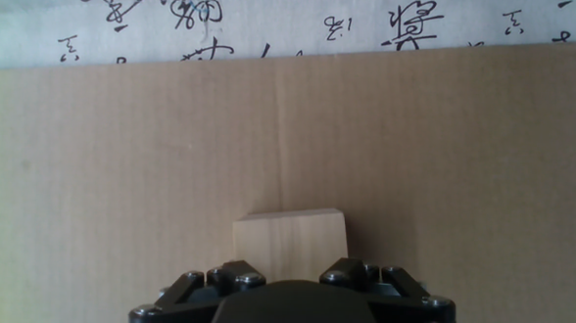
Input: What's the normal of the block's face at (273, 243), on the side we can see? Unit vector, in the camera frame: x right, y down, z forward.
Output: [0.10, -0.36, -0.93]
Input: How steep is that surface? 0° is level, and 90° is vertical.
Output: 19 degrees.
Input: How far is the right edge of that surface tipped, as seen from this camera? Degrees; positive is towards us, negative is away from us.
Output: -4
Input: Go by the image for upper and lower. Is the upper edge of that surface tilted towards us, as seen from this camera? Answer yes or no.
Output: No.
